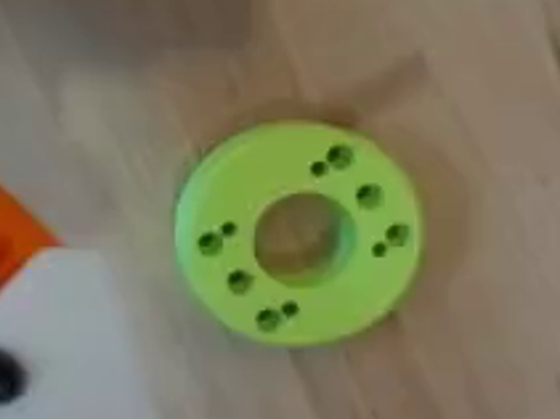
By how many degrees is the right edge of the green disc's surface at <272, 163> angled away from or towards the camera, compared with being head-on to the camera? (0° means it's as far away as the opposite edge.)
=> Away from the camera by 19°
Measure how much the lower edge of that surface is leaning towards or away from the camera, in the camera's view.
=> Away from the camera by 8°
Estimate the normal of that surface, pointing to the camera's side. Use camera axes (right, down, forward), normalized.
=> x=0.32, y=0.18, z=-0.93
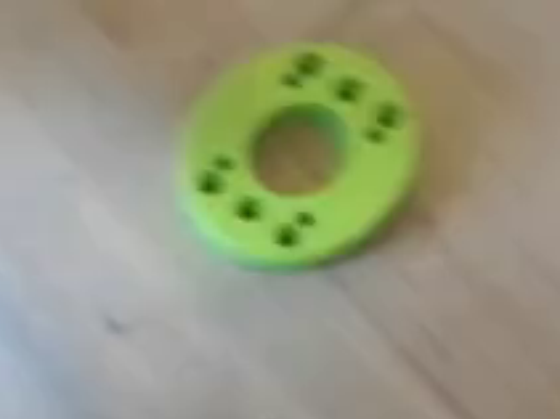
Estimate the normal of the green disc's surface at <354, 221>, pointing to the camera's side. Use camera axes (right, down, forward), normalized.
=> x=0.05, y=-0.36, z=-0.93
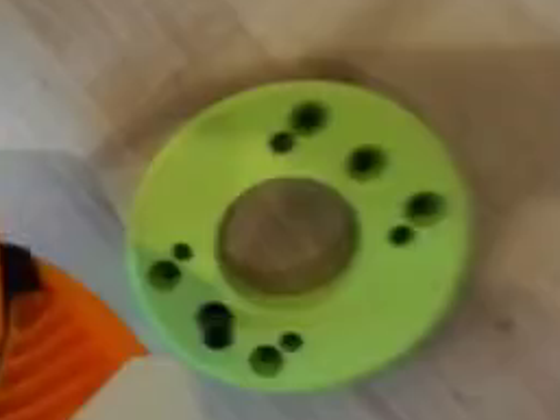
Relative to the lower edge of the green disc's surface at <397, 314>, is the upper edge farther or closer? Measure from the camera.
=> Closer
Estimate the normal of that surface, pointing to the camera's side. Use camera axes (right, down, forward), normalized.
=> x=0.02, y=0.11, z=-0.99
